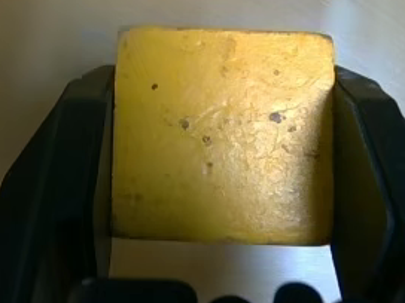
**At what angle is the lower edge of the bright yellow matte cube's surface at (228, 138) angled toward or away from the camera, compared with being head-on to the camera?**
2° toward the camera

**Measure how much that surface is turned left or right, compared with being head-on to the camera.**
5° right

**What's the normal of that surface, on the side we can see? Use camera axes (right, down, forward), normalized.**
[0.05, -0.02, -1.00]

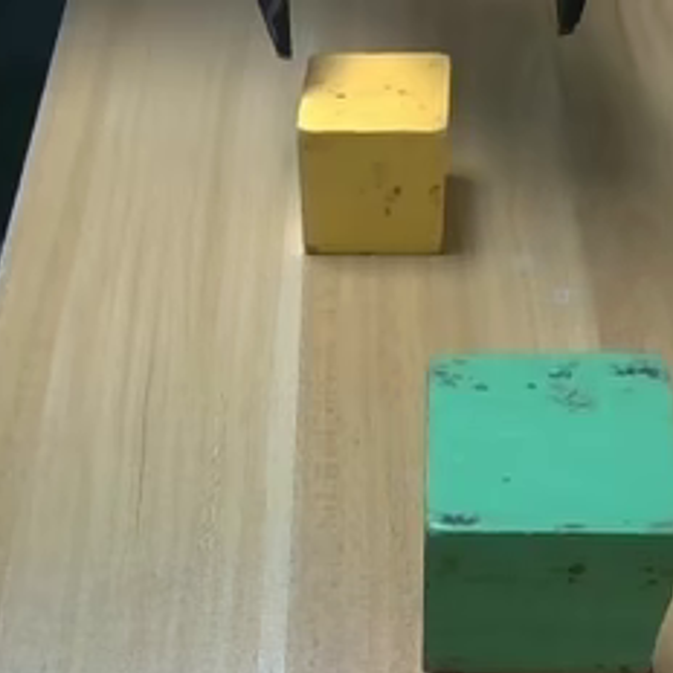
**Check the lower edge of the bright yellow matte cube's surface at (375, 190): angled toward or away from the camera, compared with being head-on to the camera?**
Away from the camera

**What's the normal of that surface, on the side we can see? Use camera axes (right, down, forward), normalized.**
[-0.07, 0.64, -0.77]

